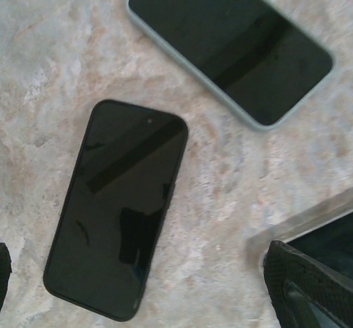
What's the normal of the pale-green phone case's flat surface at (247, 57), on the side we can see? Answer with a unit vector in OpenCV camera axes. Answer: (0.02, -0.10, -0.99)
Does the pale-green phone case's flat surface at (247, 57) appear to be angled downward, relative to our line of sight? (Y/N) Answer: N
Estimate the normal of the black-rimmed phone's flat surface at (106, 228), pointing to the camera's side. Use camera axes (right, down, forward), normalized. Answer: (0.03, -0.13, -0.99)
